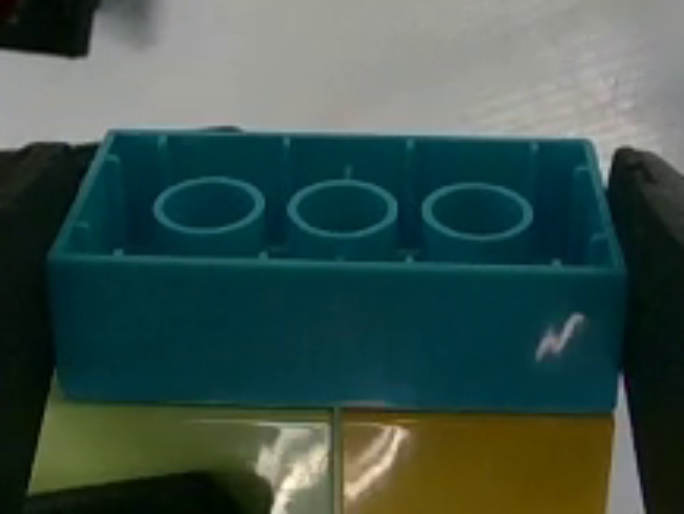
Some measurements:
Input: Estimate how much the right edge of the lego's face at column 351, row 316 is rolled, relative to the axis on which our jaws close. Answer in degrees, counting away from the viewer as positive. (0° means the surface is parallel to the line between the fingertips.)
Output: -3
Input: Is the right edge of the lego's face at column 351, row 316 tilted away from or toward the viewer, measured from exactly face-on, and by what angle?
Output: 6 degrees toward the viewer
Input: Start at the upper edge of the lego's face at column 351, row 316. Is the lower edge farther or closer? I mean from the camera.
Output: farther
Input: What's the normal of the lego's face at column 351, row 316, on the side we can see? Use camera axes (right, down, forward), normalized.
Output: [-0.10, 0.51, -0.86]
